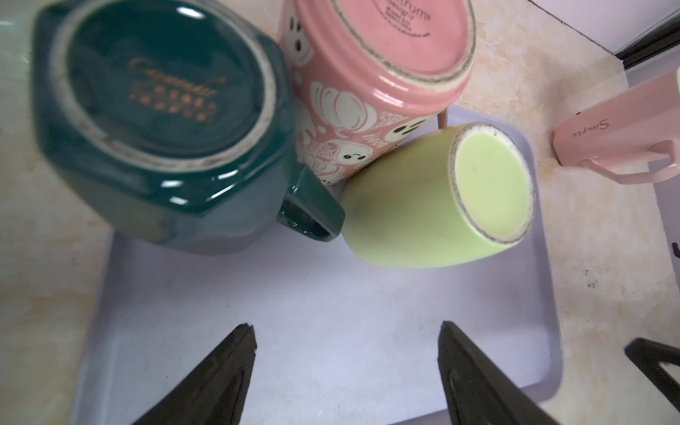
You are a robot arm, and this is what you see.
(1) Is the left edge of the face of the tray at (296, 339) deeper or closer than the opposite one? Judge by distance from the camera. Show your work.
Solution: Normal (right, down, forward): x=0.37, y=-0.14, z=-0.92
Result: closer
